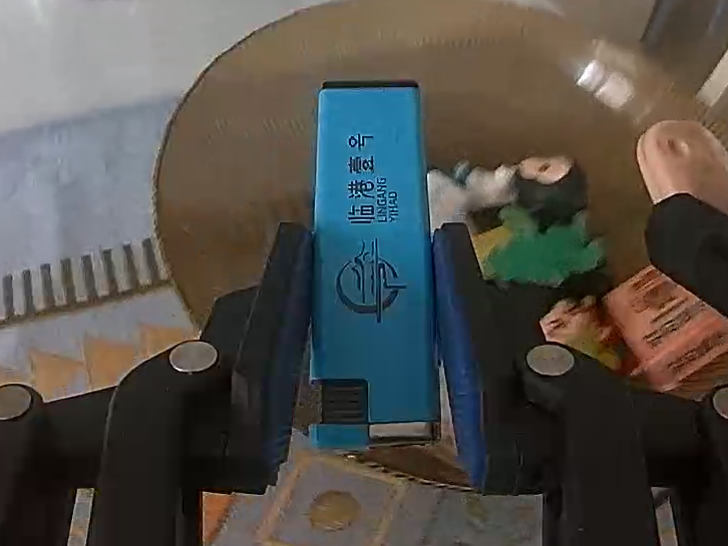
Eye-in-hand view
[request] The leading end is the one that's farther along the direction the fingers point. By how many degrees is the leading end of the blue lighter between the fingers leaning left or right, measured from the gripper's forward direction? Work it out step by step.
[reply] Ends: upper [365, 80]; lower [381, 452]
Axis, lower to upper (right, down, forward): (-0.03, -0.93, 0.35)
Fingers: (-0.01, -0.55, 0.84)
Result: 2° left.
